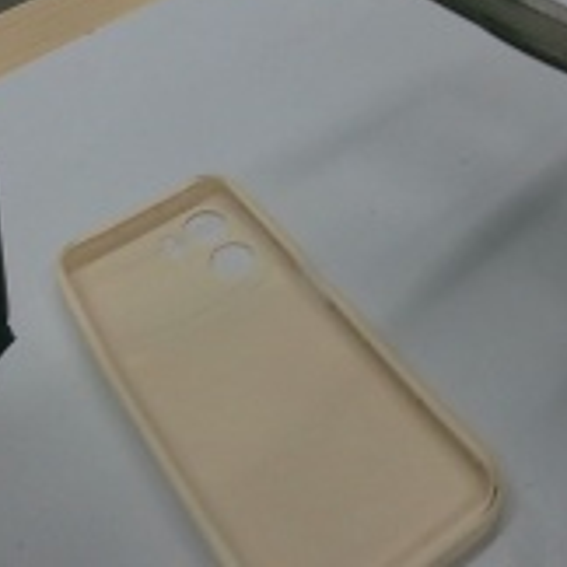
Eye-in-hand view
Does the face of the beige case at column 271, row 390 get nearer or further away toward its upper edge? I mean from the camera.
Further away
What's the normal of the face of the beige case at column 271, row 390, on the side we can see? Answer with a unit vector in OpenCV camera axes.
(-0.06, -0.61, -0.79)
